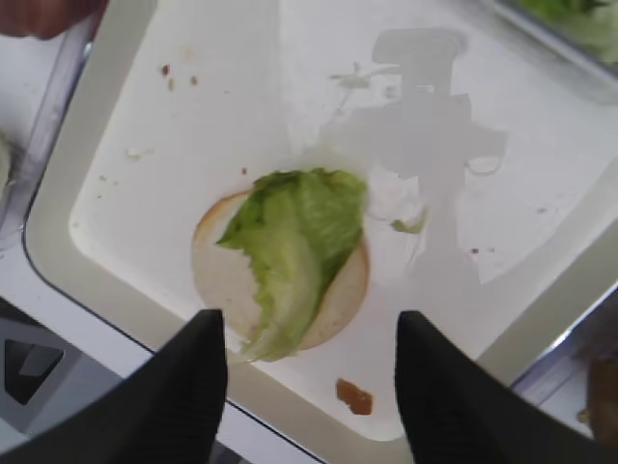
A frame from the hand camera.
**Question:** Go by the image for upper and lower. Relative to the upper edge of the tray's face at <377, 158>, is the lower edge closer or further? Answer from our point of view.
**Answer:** further

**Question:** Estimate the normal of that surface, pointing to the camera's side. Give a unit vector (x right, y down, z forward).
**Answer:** x=-0.21, y=0.35, z=-0.91

